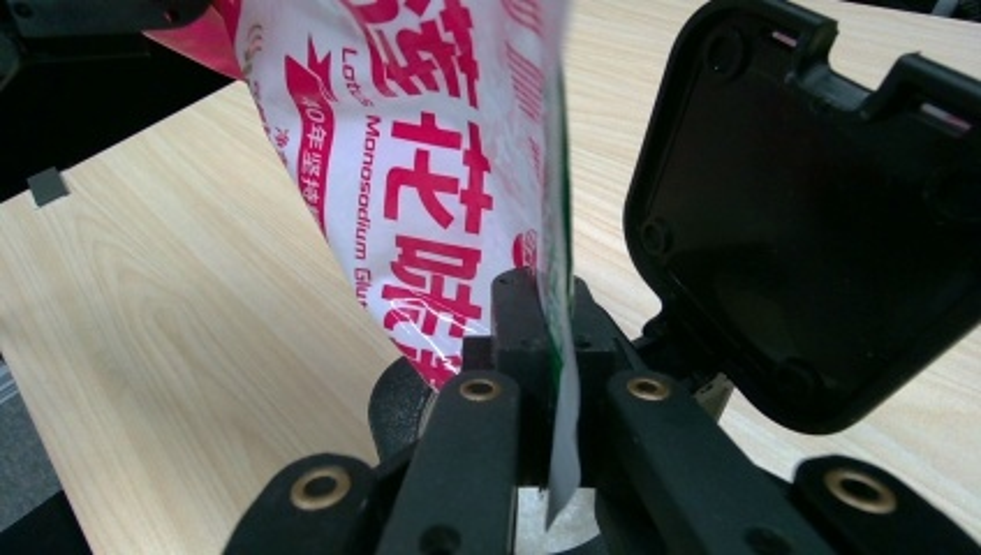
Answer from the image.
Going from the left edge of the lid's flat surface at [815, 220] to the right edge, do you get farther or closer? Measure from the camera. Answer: closer
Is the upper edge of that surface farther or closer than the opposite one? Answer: closer
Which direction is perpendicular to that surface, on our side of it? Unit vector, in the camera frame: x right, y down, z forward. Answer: [-0.92, 0.28, -0.28]
